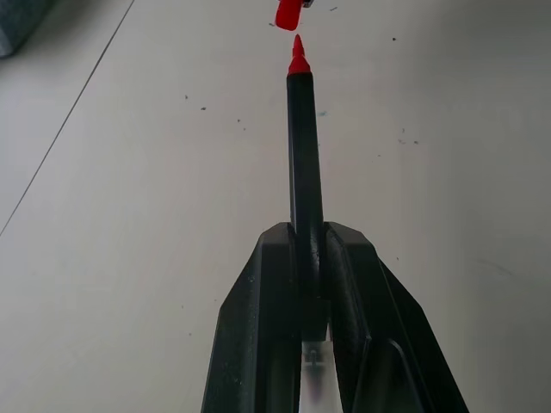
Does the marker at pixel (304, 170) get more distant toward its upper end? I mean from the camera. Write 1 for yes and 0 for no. 1
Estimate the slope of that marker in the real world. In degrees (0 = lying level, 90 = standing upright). 7 degrees
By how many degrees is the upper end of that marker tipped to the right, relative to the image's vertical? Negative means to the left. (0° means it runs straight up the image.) -4
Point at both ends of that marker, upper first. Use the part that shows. (295, 35) and (312, 297)
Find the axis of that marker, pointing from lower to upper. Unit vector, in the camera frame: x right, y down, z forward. [-0.03, -0.94, 0.35]
